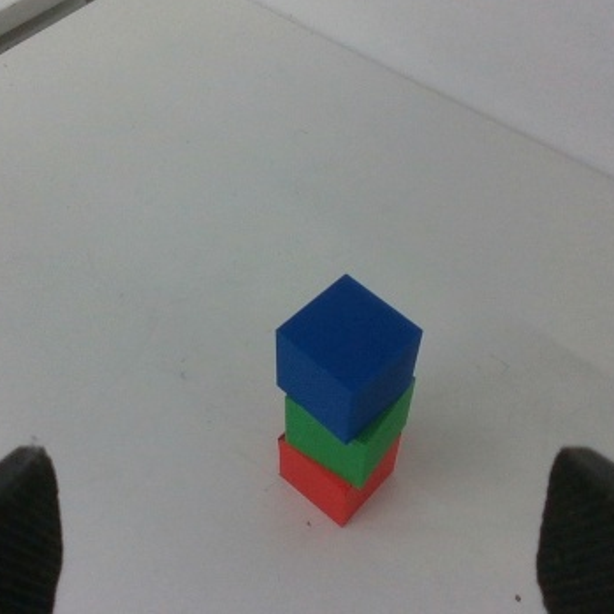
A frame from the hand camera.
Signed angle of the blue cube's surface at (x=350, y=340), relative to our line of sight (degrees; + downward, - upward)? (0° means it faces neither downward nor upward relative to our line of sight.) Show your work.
Normal (right, down, forward): (0.01, -0.56, -0.83)
Result: -32

